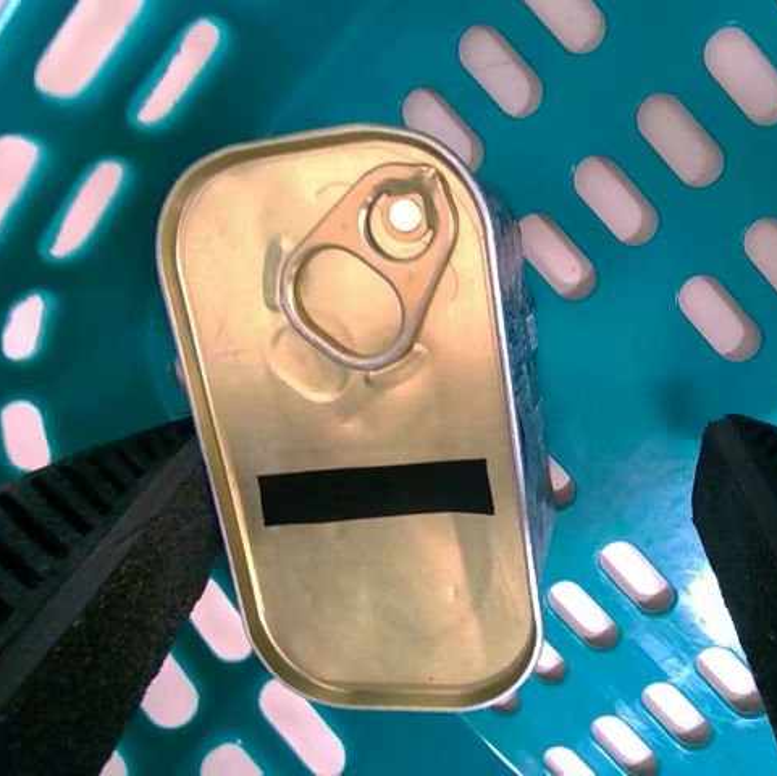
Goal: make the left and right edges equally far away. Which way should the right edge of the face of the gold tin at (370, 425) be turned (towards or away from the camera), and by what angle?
turn it away from the camera by 19°

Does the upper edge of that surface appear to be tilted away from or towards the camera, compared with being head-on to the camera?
towards

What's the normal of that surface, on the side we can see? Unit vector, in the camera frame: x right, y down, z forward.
[-0.30, 0.18, -0.94]

